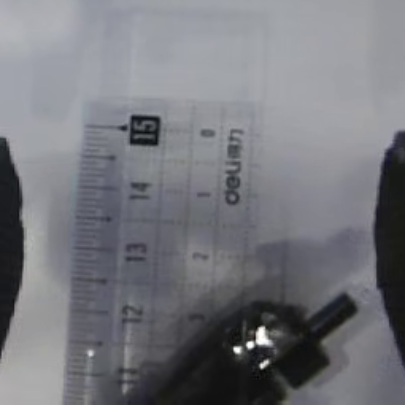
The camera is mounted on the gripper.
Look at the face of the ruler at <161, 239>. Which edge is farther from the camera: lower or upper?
lower

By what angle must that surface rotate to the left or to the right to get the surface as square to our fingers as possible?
turn it 1° right

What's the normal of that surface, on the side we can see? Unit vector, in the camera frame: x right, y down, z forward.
x=0.01, y=0.20, z=-0.98

